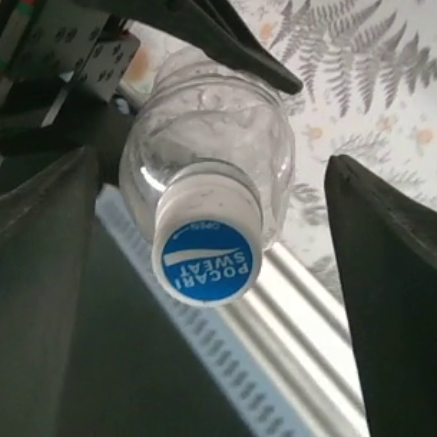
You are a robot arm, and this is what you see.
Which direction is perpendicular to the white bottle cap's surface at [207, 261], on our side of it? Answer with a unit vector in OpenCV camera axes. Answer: x=-0.02, y=0.42, z=-0.91
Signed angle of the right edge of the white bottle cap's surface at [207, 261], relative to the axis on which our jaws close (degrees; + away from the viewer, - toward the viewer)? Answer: -1
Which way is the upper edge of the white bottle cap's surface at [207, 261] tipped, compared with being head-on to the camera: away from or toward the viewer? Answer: toward
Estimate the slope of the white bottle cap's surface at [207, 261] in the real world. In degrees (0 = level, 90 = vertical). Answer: 43°
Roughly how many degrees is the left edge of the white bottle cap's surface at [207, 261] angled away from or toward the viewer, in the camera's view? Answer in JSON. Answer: {"direction": "away", "degrees": 3}
